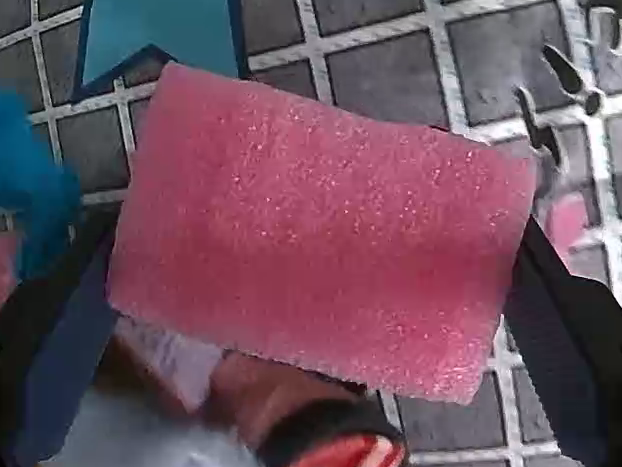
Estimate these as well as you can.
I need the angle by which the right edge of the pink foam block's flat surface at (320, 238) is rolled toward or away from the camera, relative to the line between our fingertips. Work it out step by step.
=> Normal (right, down, forward): x=-0.05, y=0.07, z=-1.00
Line between the fingertips: x=1.00, y=0.00, z=0.00
Result: Toward the camera by 3 degrees.
